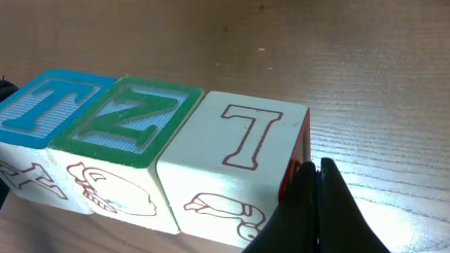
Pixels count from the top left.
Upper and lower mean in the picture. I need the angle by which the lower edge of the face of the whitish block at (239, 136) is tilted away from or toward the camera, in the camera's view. 41 degrees toward
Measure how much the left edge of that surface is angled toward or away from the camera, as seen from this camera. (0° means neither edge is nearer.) 8 degrees away
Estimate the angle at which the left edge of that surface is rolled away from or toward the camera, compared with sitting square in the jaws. 1 degree toward
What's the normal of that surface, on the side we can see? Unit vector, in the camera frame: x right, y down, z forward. [-0.13, -0.68, -0.72]
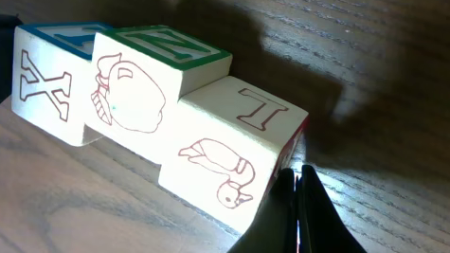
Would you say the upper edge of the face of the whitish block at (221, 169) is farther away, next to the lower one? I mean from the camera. No
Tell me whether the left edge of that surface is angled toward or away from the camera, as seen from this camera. Away
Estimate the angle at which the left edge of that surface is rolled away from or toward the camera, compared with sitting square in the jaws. 15 degrees away
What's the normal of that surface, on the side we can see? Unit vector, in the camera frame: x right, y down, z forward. [-0.46, 0.30, -0.83]
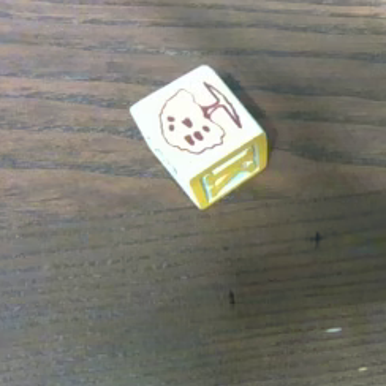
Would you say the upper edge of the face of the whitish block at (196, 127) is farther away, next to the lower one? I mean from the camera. Yes
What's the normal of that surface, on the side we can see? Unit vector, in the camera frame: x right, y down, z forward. [-0.15, -0.34, -0.93]
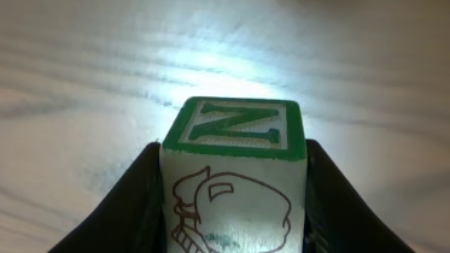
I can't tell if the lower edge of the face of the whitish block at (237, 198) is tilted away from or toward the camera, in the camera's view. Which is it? Away
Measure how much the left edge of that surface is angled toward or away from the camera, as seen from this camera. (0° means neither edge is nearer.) 3 degrees away
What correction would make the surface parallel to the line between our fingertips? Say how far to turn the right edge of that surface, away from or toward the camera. Turn it 4 degrees away from the camera
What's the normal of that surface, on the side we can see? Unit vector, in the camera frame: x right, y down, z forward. [-0.08, 0.36, -0.93]
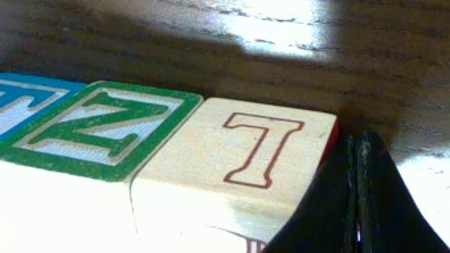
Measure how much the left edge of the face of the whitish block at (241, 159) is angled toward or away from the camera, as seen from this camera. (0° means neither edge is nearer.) 7 degrees away
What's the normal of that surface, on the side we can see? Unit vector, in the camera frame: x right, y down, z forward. [-0.09, -0.78, -0.62]
